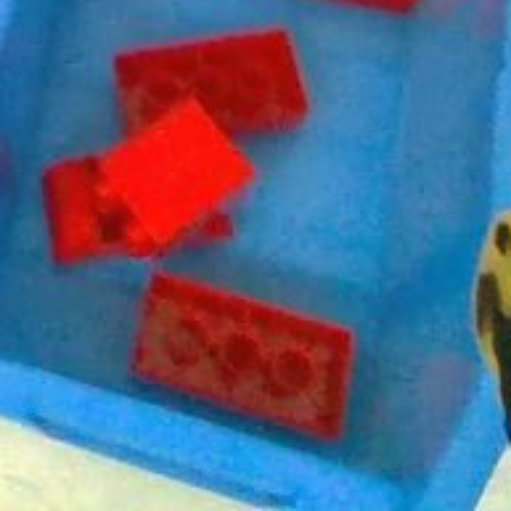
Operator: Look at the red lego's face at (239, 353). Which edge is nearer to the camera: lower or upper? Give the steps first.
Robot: Normal (right, down, forward): [0.08, -0.23, -0.97]
Result: lower
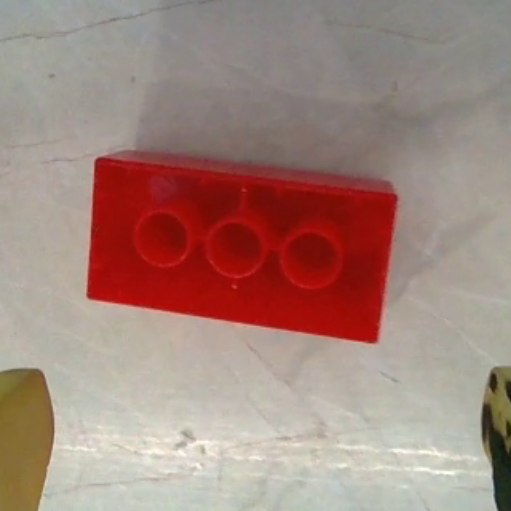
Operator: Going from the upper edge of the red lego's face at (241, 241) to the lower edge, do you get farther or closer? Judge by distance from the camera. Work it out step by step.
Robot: Normal (right, down, forward): [-0.10, 0.25, -0.96]
Result: farther
